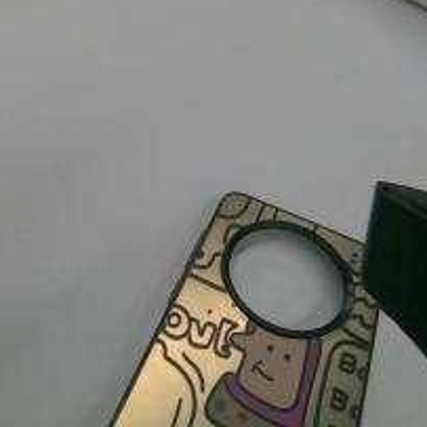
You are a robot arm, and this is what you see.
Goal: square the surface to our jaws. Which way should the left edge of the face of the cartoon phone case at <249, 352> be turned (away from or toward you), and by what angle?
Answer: Turn it 1 degree away from me.
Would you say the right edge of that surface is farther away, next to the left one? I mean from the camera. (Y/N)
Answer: Y
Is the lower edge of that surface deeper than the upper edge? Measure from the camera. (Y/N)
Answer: N
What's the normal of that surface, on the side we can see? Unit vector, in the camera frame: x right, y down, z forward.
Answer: (0.20, -0.57, -0.80)
